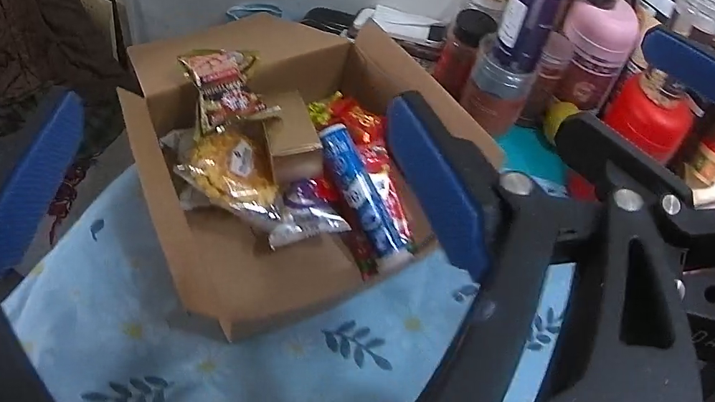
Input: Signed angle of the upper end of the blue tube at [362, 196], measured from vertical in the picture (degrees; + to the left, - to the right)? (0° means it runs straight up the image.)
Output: 27
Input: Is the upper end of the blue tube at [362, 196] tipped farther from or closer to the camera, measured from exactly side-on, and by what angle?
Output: Farther from the camera by 3 degrees.
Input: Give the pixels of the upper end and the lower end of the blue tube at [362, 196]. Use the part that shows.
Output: [326, 127] and [396, 264]
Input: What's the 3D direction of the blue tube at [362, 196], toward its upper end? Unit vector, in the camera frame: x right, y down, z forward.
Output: (-0.46, -0.89, 0.05)
